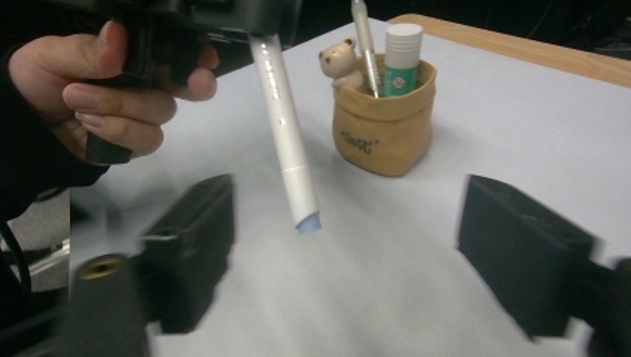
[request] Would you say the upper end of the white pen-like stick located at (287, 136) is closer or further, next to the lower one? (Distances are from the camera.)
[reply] further
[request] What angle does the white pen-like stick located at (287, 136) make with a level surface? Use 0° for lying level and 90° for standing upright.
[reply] 44°
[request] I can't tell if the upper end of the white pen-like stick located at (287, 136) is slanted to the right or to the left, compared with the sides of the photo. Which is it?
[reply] left
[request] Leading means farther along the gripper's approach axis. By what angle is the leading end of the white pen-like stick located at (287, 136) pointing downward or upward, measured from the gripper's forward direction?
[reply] up by 68°
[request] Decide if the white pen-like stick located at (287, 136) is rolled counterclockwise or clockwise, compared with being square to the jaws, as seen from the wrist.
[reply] CCW
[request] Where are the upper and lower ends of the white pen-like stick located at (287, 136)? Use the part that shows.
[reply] (263, 32) and (308, 232)
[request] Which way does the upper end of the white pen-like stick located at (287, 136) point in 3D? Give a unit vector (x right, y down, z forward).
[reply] x=-0.22, y=-0.97, z=0.07
